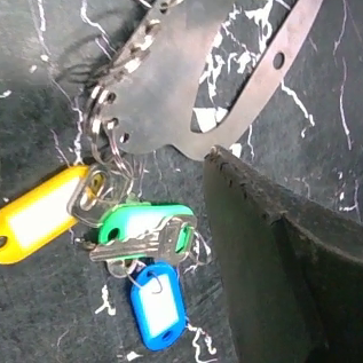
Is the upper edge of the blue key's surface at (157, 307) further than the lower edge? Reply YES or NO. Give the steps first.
Normal (right, down, forward): x=0.58, y=0.38, z=-0.72
Result: NO
